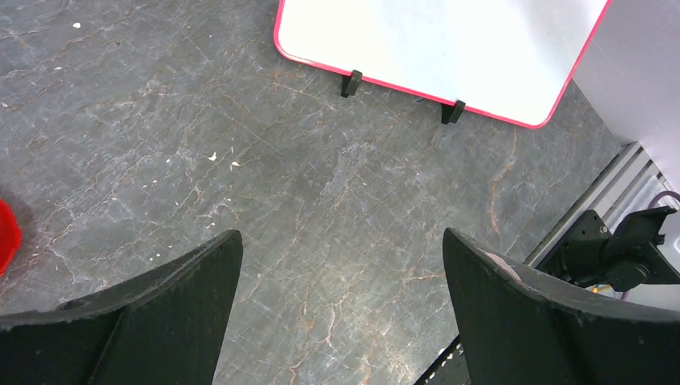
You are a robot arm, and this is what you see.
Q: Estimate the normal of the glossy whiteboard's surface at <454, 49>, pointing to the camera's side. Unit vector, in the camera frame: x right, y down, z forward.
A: (0.23, 0.44, -0.87)
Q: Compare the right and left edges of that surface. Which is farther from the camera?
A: Right
